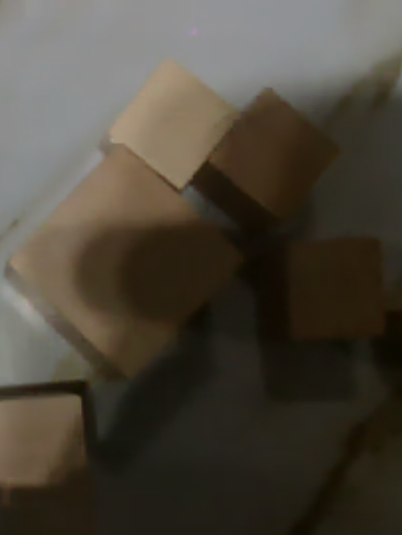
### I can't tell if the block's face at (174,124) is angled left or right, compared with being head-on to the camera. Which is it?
Right

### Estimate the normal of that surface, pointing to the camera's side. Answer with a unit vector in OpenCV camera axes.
(0.26, -0.05, -0.96)

